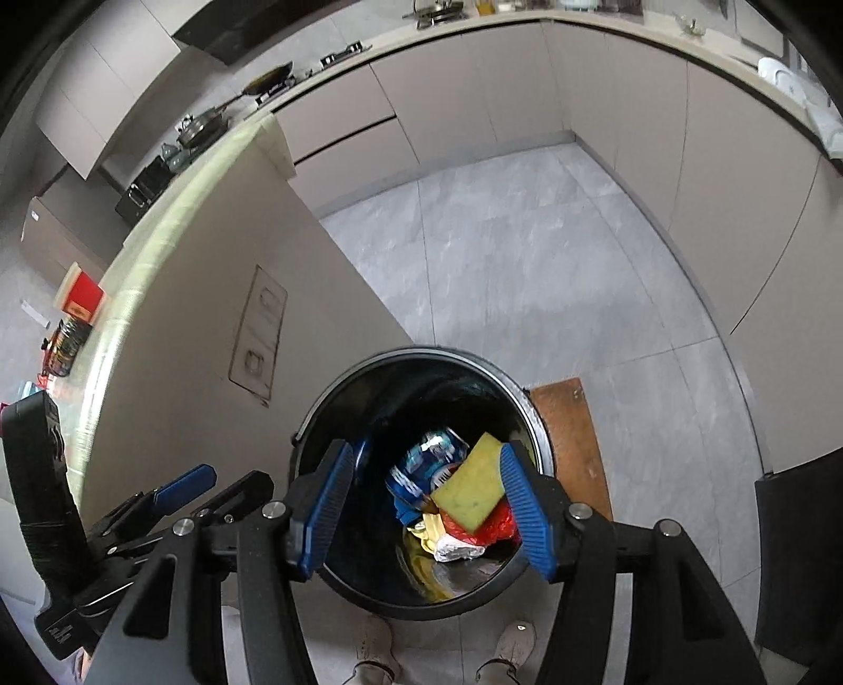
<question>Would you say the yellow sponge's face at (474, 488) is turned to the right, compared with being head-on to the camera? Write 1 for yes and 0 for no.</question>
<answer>0</answer>
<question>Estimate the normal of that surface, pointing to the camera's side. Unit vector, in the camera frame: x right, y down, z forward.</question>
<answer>(-0.34, -0.39, -0.86)</answer>
